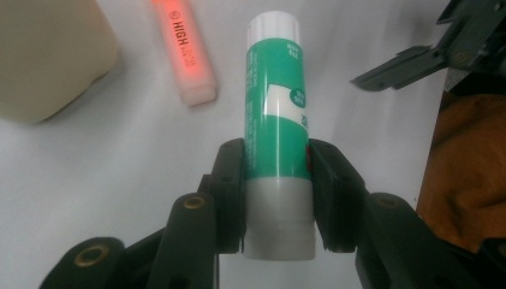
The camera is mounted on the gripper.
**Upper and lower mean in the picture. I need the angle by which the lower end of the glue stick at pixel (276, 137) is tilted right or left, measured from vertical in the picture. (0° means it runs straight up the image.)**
right by 3°

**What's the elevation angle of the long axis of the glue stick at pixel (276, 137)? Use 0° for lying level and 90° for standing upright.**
1°

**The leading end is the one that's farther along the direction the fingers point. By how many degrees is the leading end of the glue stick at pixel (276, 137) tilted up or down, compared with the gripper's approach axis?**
up by 57°

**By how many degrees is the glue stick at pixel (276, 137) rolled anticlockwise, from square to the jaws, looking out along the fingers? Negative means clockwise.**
1

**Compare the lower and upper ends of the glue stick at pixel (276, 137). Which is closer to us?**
lower

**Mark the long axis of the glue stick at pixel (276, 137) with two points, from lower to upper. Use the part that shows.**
(282, 259) and (270, 11)

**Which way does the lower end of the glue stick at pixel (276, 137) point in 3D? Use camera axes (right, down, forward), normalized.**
[0.02, 0.96, -0.27]

